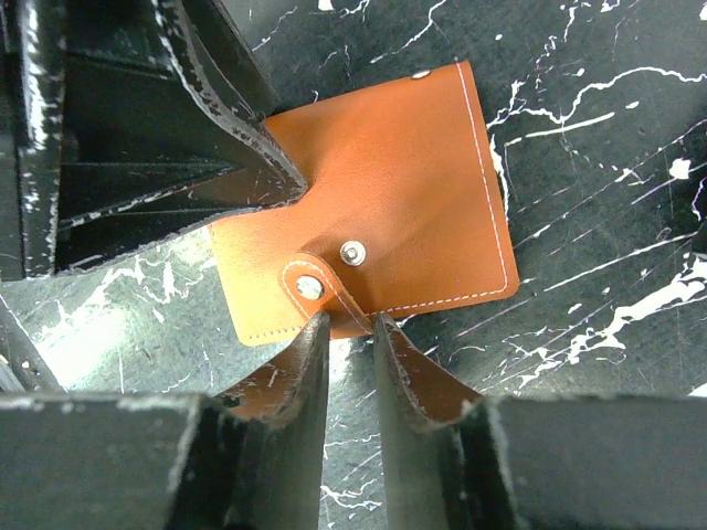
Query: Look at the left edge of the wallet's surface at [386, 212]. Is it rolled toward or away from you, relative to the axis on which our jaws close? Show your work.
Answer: Normal (right, down, forward): [-0.24, 0.05, -0.97]
Line between the fingertips: [1.00, -0.01, -0.01]
Result: Away from me.
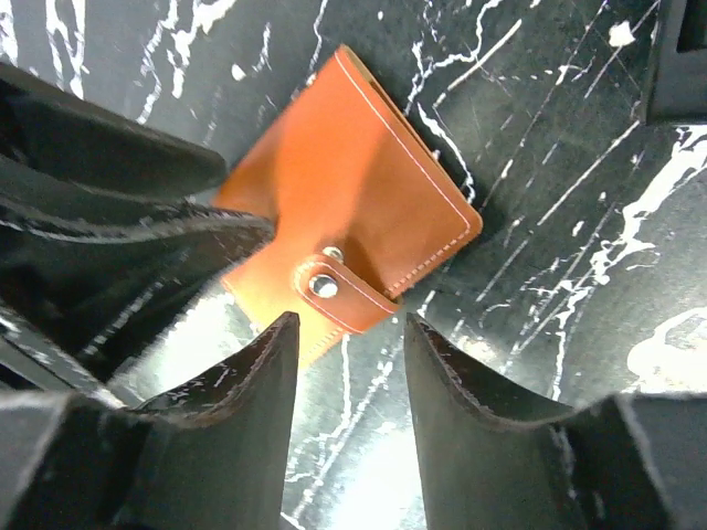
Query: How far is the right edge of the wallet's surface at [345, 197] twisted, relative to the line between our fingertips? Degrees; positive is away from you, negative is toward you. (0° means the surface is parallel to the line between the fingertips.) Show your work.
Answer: Normal (right, down, forward): [-0.46, 0.24, -0.85]
Line between the fingertips: [1.00, -0.01, -0.01]
Result: -27
